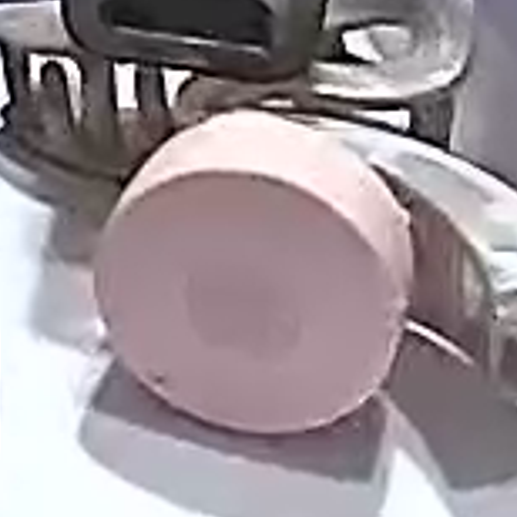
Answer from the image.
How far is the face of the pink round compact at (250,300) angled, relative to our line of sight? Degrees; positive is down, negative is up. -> 34
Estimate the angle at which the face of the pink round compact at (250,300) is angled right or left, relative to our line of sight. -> Left by 11°.
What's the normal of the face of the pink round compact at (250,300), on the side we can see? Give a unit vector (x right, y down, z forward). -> (-0.16, 0.54, -0.83)
